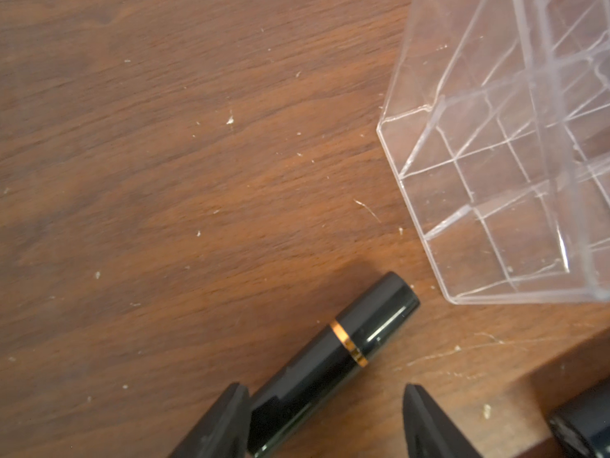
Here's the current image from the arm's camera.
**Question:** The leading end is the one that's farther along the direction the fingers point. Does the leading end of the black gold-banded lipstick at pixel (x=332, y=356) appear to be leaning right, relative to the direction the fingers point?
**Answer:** yes

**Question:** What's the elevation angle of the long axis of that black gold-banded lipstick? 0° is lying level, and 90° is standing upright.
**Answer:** 3°

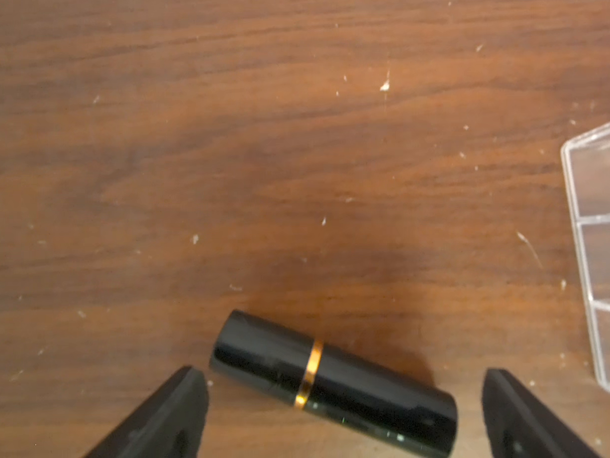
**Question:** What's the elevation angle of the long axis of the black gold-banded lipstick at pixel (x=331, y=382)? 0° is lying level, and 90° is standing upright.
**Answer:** 0°

